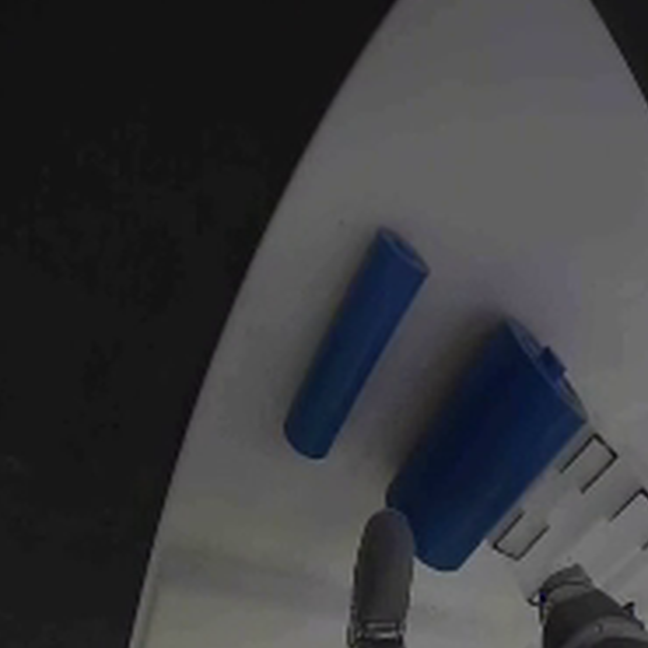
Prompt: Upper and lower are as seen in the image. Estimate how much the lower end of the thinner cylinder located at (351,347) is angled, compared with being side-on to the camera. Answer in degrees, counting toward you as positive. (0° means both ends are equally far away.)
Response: -22

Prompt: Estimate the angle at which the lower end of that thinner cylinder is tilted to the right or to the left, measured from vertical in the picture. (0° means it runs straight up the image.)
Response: left by 28 degrees

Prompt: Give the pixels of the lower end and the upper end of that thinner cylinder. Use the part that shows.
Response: (298,451) and (409,246)

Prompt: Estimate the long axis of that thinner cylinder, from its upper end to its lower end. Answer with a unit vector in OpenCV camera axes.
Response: (-0.49, 0.80, 0.36)

